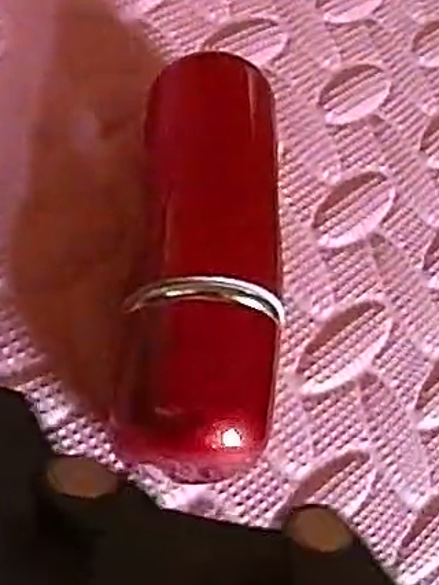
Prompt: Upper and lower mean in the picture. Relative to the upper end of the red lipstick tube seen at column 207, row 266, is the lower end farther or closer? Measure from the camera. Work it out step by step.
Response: Ends: lower column 187, row 479; upper column 206, row 52
Axis, upper to lower (right, down, forward): [-0.02, 0.90, -0.44]
Result: Closer

